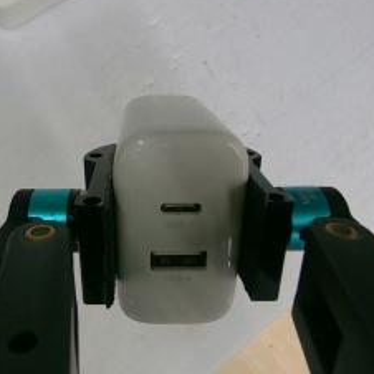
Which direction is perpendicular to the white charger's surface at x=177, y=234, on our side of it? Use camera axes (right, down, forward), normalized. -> [0.16, 0.29, -0.94]
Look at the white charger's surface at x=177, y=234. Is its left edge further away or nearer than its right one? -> nearer
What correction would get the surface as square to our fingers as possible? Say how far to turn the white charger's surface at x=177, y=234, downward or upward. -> turn it 3° down
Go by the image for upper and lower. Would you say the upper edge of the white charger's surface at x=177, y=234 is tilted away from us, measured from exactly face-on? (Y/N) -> N
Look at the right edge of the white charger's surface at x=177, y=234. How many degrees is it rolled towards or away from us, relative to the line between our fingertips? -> 1° away
